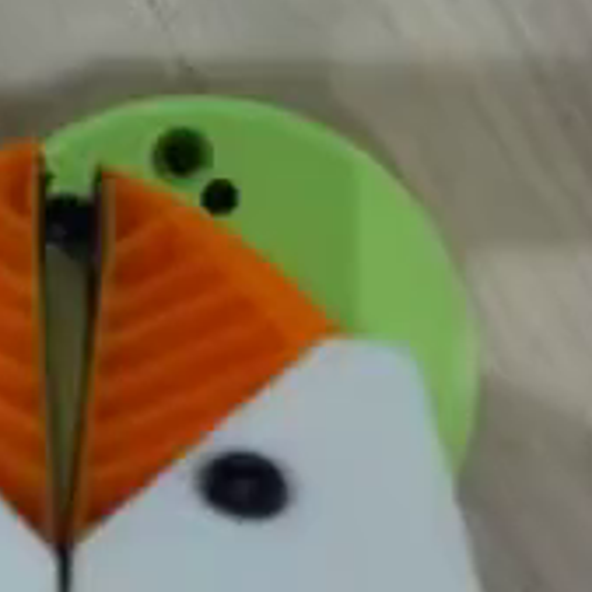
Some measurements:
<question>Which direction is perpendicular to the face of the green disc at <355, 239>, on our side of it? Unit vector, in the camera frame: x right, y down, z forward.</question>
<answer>(-0.02, -0.10, -0.99)</answer>
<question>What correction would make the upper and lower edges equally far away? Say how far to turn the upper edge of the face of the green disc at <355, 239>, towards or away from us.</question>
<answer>turn it 8° towards us</answer>
